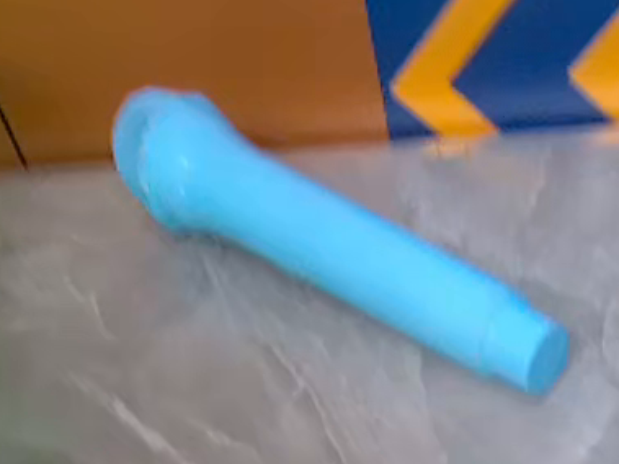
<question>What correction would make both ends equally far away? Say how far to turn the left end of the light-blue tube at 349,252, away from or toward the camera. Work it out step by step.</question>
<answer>Ends: left 116,124; right 561,368
Axis, right to left (right, down, forward): [-0.71, -0.31, 0.64]
Result: Turn it 39° toward the camera.</answer>
